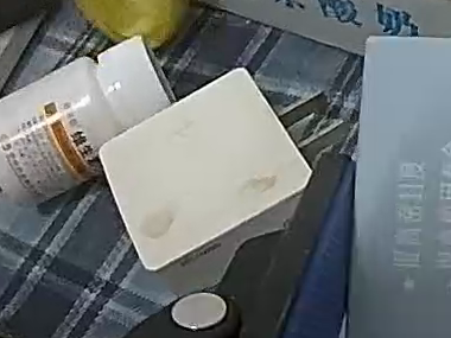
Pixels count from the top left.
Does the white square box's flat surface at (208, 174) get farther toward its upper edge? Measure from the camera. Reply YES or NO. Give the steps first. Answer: Normal (right, down, forward): [-0.32, -0.51, -0.80]
Result: YES
